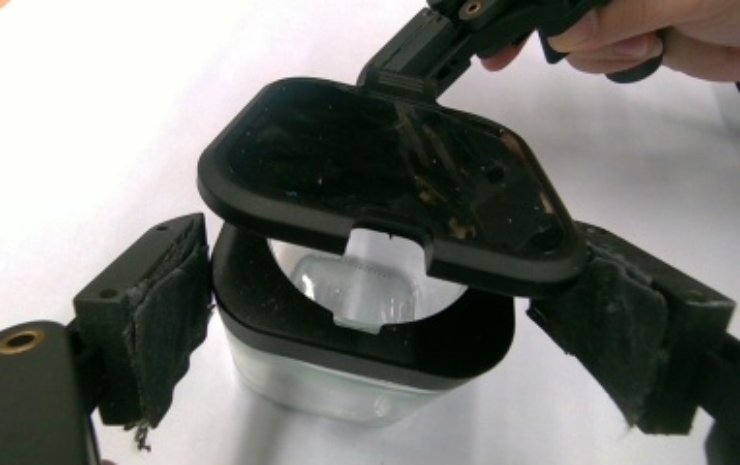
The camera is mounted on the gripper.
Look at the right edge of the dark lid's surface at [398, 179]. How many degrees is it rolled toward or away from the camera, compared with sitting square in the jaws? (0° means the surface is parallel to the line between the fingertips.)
away from the camera by 7 degrees
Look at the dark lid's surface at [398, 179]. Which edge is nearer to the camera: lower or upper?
the lower edge
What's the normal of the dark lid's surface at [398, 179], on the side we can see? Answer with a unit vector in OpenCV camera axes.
[0.20, -0.70, -0.69]
